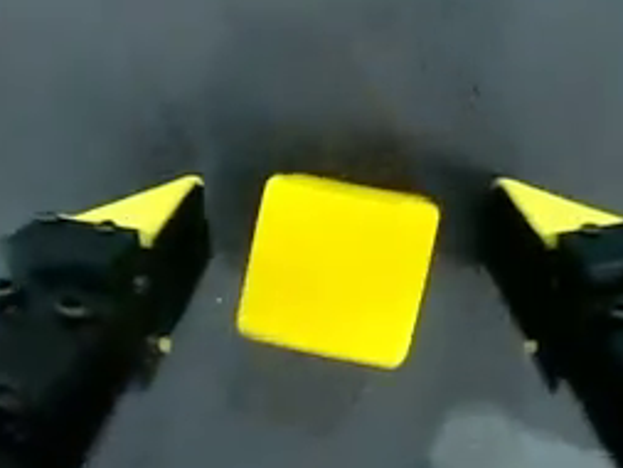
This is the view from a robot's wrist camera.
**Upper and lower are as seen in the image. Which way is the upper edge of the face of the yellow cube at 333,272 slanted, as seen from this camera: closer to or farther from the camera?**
Closer

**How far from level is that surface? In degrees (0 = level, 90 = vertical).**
1 deg

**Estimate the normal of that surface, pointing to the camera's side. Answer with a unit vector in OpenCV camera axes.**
(-0.13, 0.13, -0.98)

